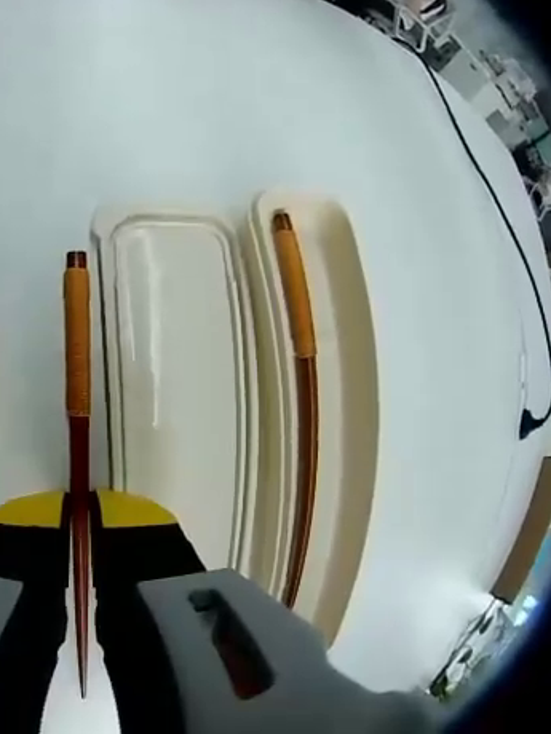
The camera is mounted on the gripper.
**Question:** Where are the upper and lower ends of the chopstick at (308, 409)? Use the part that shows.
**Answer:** (276, 211) and (286, 607)

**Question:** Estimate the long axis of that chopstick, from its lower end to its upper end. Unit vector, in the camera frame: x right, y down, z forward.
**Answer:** (-0.11, -0.99, -0.04)

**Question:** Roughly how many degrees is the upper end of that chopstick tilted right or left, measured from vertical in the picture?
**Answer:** left by 1 degree

